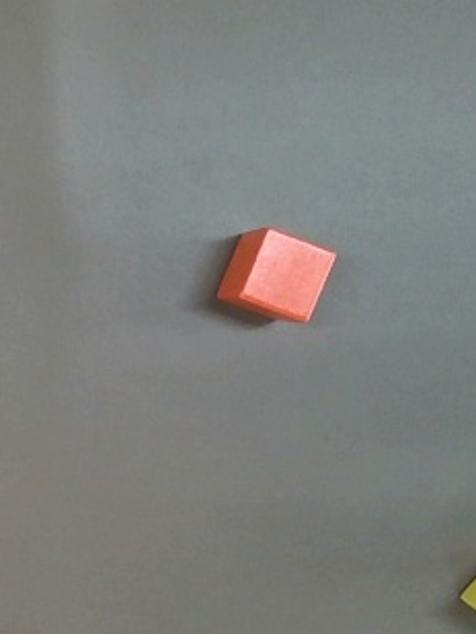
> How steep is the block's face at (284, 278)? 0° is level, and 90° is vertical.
0 degrees
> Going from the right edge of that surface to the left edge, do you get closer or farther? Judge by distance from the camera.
closer
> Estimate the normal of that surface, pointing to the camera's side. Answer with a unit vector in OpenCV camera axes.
x=0.34, y=0.03, z=-0.94
